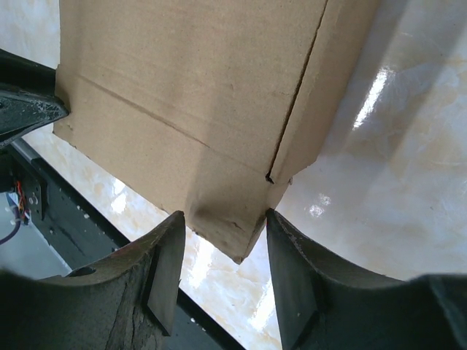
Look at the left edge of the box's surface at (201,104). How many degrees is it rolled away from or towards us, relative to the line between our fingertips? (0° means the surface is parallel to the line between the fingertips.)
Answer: 35° away from us.
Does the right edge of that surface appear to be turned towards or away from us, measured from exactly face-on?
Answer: Towards us.
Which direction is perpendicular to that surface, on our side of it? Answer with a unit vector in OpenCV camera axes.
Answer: x=-0.56, y=0.23, z=-0.80
